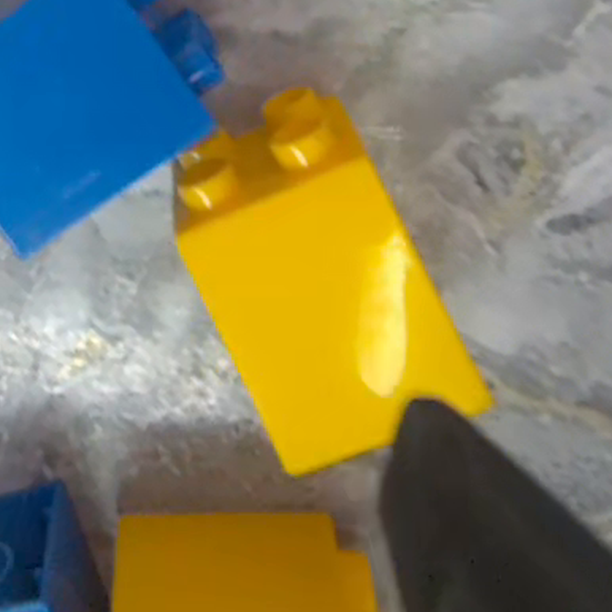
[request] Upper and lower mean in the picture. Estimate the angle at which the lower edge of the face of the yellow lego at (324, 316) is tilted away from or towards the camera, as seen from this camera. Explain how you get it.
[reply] Normal (right, down, forward): (0.08, 0.40, -0.91)
Result: 24 degrees away from the camera
